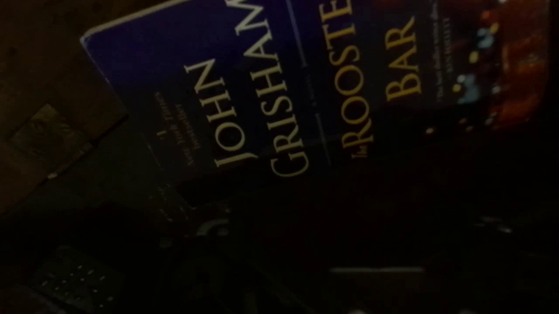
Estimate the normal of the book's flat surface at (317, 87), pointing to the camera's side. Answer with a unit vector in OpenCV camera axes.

(0.03, 0.51, -0.86)

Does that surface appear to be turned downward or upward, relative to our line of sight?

downward

